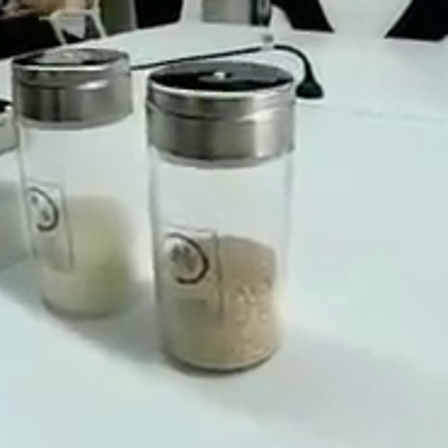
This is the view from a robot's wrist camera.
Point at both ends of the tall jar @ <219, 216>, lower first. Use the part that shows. <221, 369> and <218, 61>
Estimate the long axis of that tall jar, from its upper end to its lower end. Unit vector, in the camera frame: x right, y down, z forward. x=0.00, y=0.87, z=0.49
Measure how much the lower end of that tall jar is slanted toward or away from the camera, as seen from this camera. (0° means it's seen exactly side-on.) away from the camera by 31 deg
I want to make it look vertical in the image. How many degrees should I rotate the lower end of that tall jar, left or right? turn it left by 1 deg
